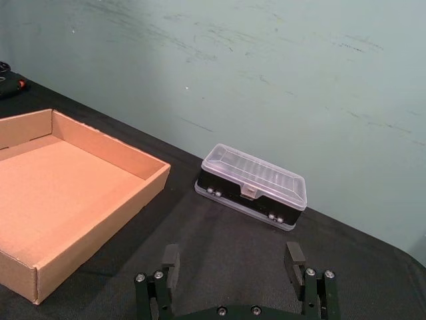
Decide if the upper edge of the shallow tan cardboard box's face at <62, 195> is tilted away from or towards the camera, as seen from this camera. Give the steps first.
Normal (right, down, forward): x=0.31, y=-0.84, z=-0.44
Result: away
